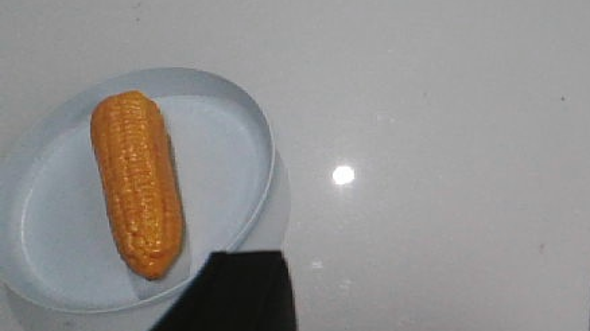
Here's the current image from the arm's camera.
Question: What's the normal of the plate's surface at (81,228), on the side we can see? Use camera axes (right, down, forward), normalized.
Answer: [-0.21, -0.52, -0.83]

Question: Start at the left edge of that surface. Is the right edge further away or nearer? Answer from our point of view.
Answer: Nearer

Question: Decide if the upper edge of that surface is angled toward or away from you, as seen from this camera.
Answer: Away

